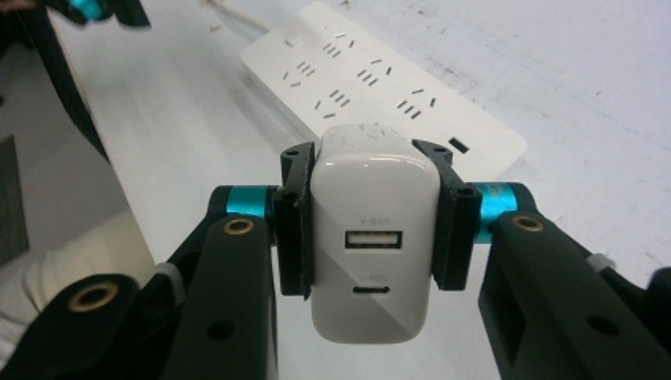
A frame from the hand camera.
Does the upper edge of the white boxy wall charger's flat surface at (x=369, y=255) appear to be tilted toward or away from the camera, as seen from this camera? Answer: toward
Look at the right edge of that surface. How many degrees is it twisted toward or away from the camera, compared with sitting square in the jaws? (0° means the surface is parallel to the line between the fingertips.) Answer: toward by 1°
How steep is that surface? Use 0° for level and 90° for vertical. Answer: 45°
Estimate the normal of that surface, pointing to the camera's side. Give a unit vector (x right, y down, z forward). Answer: x=-0.02, y=0.29, z=-0.96
